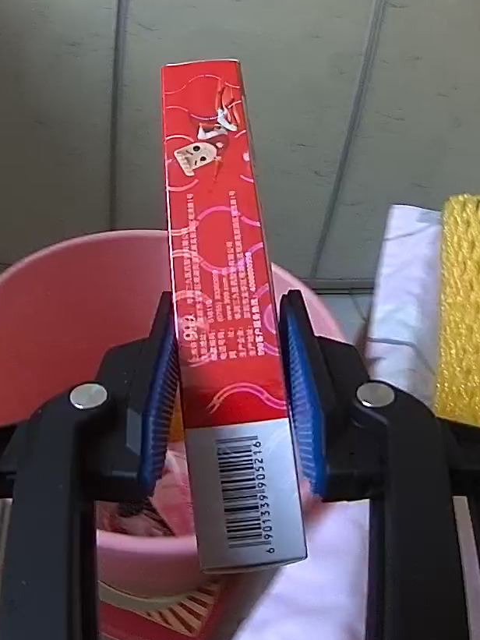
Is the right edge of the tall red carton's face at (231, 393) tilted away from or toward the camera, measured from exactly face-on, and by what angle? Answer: 0 degrees.
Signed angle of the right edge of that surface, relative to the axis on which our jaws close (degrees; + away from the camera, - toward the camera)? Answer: 0
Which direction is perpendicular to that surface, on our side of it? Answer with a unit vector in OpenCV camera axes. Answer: [0.02, -0.19, -0.98]
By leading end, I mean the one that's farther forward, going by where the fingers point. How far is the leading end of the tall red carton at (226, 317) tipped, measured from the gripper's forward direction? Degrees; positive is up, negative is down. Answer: 47
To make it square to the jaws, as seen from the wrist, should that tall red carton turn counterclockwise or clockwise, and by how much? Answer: Turn it 9 degrees clockwise.
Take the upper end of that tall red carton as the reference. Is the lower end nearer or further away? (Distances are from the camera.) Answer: Nearer.
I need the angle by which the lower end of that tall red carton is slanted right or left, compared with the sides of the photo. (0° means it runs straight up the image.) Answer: 7 degrees right.
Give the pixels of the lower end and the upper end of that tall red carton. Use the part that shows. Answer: (258, 569) and (199, 61)
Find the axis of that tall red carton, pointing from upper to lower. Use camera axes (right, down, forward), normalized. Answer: [0.12, 0.97, -0.21]
